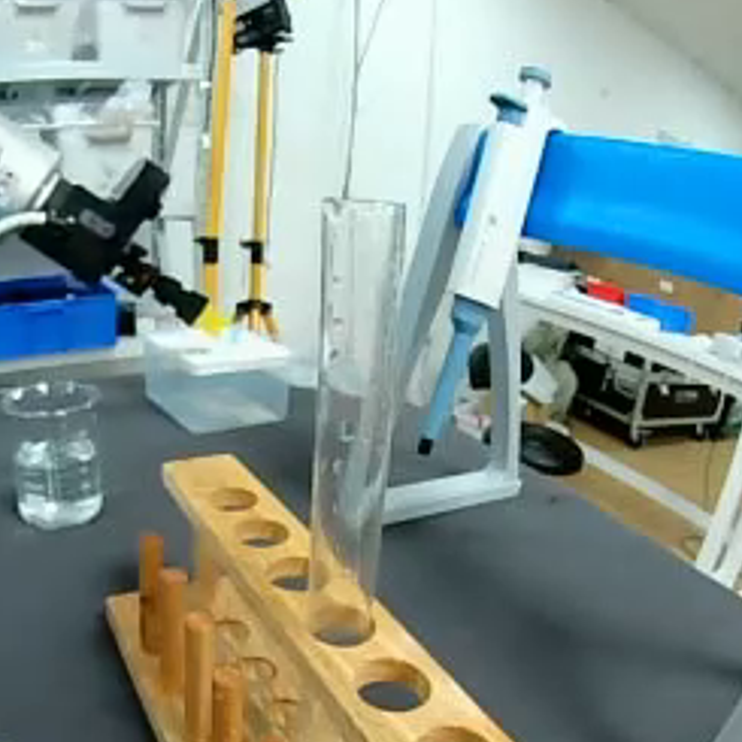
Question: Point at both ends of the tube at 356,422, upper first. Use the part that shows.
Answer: 367,201 and 336,644

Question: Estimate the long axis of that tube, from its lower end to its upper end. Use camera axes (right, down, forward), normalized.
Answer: (0.07, -0.95, -0.29)

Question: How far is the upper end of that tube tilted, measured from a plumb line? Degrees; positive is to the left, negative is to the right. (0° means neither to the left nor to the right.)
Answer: 2

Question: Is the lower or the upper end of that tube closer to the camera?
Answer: upper

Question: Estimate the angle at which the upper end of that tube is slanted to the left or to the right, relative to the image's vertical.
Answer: 4 degrees right

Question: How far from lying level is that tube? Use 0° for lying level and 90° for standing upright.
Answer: 87 degrees

